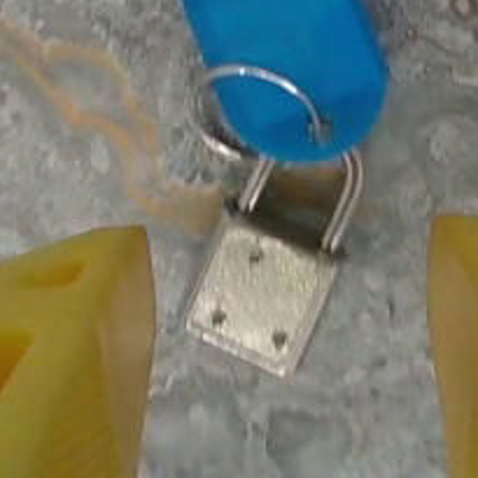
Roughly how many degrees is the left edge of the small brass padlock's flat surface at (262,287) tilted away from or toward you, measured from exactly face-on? 11 degrees away from me
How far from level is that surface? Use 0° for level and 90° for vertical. 0 degrees
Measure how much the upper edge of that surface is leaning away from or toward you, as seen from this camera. 26 degrees toward me
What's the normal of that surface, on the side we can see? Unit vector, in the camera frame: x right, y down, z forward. x=-0.20, y=0.39, z=-0.90
